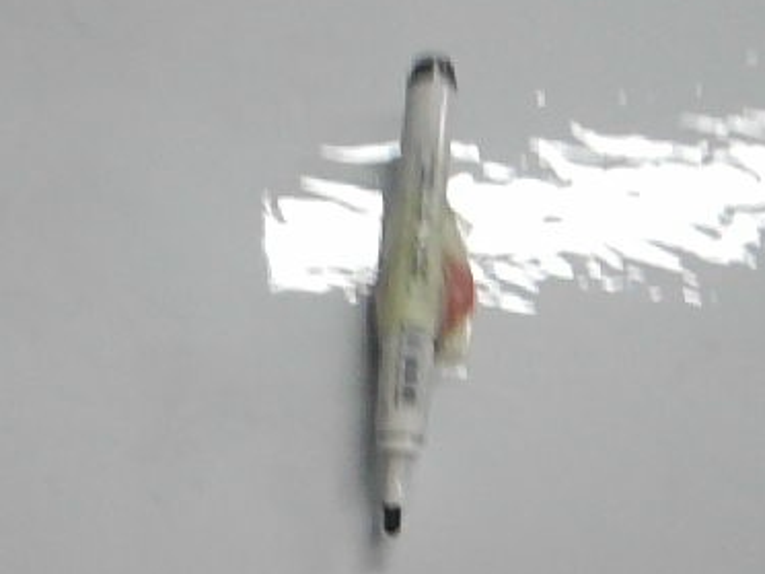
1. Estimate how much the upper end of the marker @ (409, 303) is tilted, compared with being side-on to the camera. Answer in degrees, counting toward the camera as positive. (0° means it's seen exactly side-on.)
-20
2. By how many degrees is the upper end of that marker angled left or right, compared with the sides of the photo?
Right by 5 deg
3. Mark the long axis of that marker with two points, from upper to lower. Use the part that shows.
(429, 56) and (390, 533)
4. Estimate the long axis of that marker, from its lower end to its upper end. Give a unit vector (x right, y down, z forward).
[0.07, -0.94, 0.34]
